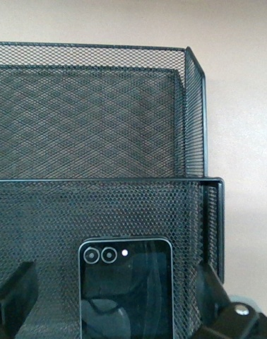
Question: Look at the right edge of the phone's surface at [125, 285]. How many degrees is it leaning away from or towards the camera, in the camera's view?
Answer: 1 deg away.

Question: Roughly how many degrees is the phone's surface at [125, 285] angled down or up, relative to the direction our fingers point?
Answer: 3 deg up.

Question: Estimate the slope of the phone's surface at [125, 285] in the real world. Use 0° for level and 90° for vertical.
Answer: 3 deg.

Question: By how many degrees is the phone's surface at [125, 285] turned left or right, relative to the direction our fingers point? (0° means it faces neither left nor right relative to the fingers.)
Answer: 3 deg right.

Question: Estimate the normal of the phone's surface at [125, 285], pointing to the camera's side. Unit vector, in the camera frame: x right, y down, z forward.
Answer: x=0.05, y=0.05, z=-1.00

